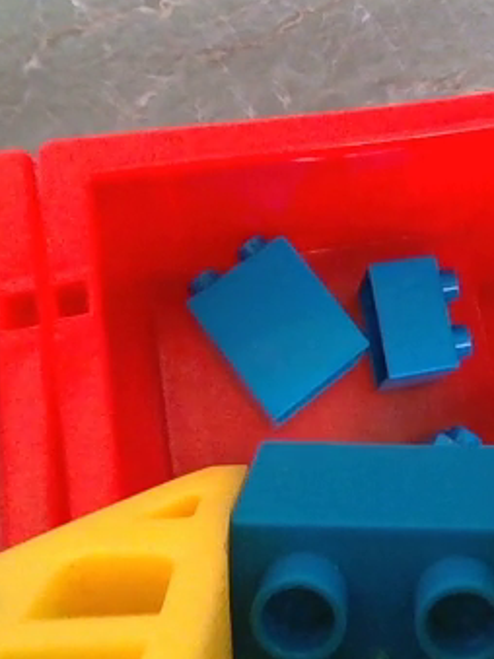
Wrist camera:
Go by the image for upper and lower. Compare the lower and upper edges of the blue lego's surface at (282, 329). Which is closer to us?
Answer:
the lower edge
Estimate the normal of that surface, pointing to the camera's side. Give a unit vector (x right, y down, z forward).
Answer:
x=0.00, y=-0.19, z=-0.98
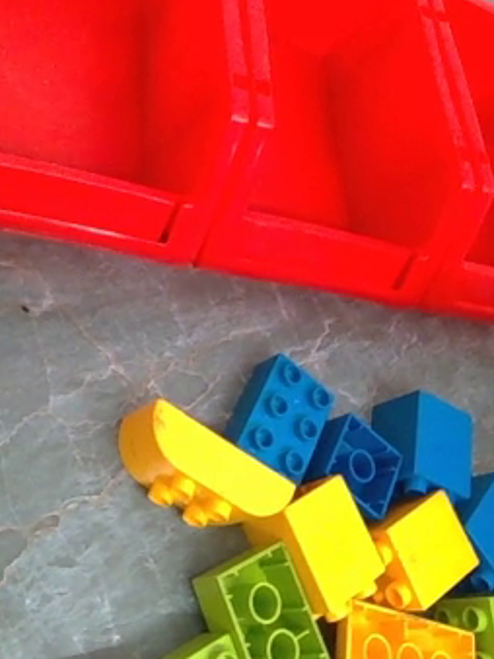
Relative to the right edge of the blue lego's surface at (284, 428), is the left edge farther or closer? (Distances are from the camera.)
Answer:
closer
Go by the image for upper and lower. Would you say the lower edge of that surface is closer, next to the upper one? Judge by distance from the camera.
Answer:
yes
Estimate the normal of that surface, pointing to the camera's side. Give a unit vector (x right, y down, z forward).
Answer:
x=0.50, y=-0.35, z=-0.79
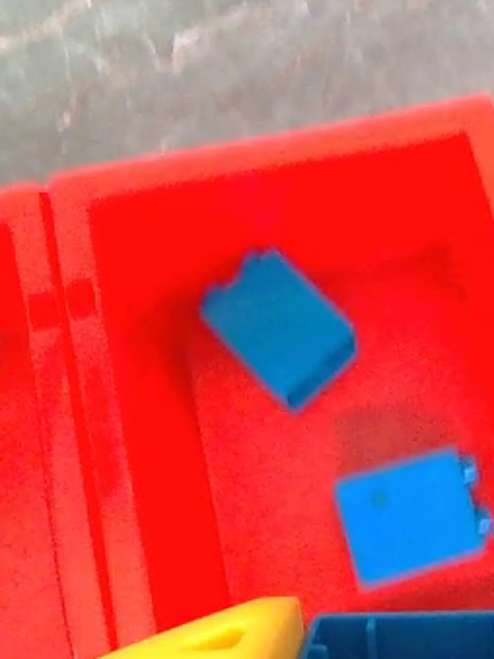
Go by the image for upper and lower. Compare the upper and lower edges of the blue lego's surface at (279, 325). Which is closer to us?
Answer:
the lower edge
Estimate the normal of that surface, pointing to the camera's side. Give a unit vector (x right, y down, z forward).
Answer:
x=-0.15, y=-0.26, z=-0.95
